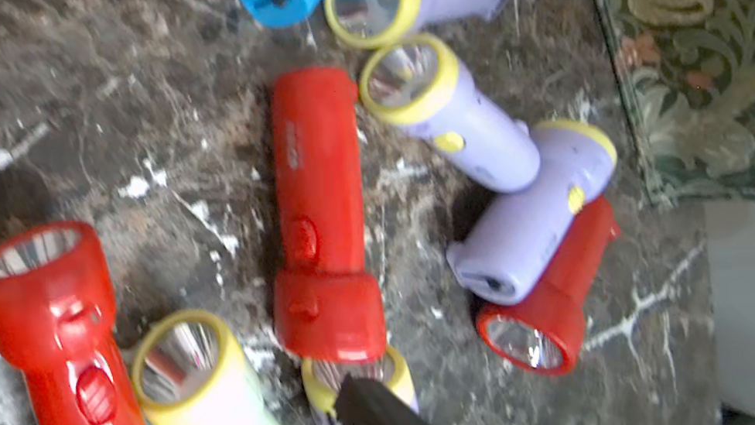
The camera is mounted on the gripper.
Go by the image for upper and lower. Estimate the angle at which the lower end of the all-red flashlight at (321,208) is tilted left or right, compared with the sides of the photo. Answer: 3 degrees right
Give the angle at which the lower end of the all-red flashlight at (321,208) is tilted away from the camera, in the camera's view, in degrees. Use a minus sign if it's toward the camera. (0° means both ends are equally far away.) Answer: 0
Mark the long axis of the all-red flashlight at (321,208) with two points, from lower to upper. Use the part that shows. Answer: (328,361) and (315,67)
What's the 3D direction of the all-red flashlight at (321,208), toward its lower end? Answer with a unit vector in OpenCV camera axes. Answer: [0.02, 1.00, 0.00]
